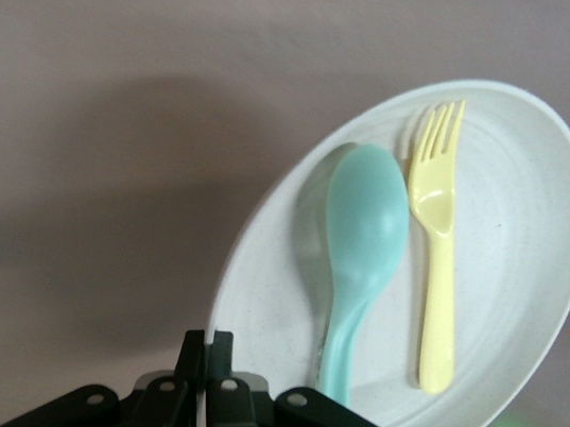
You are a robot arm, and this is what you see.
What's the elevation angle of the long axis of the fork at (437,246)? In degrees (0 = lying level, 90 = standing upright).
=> 4 deg
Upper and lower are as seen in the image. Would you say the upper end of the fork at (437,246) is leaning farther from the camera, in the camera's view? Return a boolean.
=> False
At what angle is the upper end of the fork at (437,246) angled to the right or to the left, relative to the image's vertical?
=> Left by 2 deg
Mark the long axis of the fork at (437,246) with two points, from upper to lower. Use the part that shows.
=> (431,104) and (442,395)
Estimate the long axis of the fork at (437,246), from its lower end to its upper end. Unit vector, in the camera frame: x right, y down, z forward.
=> [-0.18, -0.90, -0.40]
